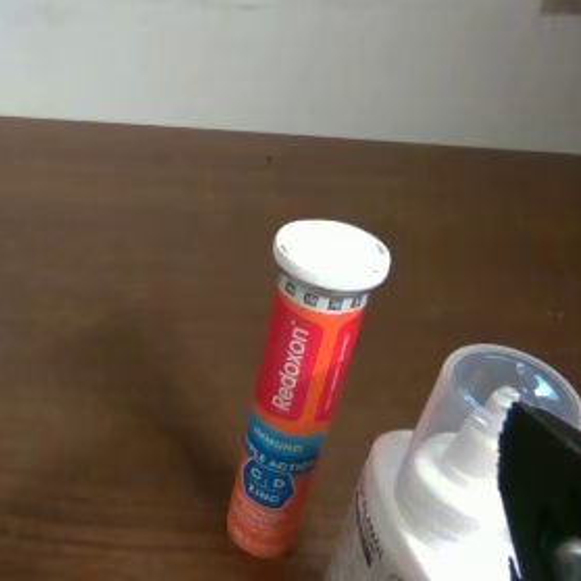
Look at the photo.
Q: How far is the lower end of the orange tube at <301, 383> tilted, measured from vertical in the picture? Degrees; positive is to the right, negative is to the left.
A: -16
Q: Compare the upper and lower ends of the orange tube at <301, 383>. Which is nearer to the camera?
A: upper
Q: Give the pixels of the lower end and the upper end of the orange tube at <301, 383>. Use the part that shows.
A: <252, 555> and <345, 223>
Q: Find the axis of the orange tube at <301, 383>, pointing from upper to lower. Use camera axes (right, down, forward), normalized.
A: [-0.20, 0.78, 0.59]
